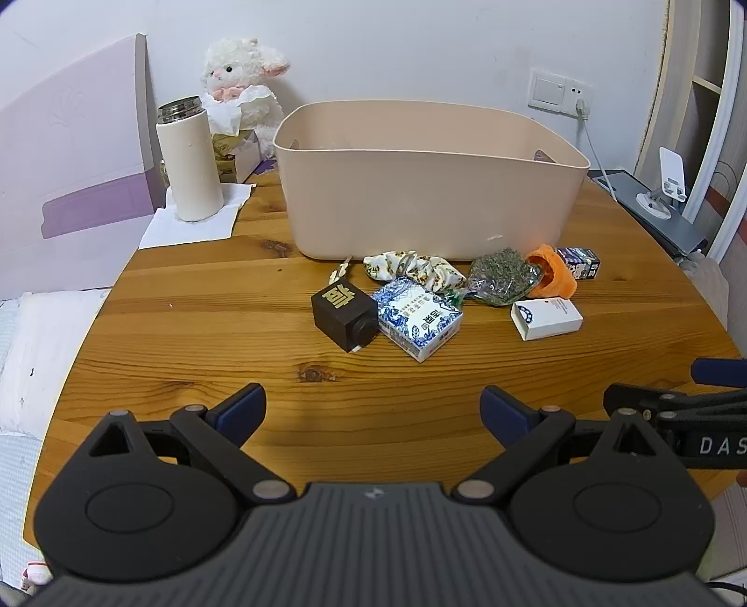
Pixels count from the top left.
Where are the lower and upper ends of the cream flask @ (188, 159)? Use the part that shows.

(202, 219) and (178, 99)

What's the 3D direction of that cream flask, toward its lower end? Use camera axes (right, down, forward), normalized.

(-0.03, 0.73, 0.68)

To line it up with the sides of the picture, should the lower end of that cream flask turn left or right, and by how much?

Turn it left by 11°.

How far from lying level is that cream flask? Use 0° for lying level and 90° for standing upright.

88°.

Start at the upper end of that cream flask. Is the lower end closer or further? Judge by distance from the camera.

Further.

